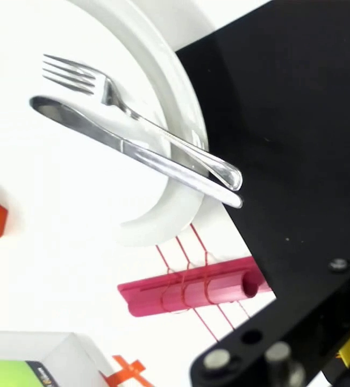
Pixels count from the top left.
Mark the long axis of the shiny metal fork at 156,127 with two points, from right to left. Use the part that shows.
242,184 and 44,53
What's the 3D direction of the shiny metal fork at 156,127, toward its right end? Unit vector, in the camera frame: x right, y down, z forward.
(0.72, 0.54, -0.45)
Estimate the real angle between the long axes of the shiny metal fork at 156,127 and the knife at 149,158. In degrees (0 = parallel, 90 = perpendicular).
8°
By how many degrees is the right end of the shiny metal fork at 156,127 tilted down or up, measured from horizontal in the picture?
down by 34°
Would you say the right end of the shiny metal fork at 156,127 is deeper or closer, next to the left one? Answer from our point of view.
closer
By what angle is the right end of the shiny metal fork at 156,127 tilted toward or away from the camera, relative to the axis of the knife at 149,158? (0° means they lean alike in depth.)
away by 4°
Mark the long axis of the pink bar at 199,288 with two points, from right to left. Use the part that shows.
267,272 and 119,306
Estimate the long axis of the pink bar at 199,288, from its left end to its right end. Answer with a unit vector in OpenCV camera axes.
(0.70, -0.26, -0.67)
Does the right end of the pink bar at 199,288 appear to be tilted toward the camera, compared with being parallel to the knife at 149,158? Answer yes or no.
yes
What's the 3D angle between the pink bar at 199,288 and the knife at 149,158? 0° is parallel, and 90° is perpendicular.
41°
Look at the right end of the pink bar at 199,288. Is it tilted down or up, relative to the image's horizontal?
up
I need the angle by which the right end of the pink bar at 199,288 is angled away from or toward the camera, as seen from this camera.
toward by 44°
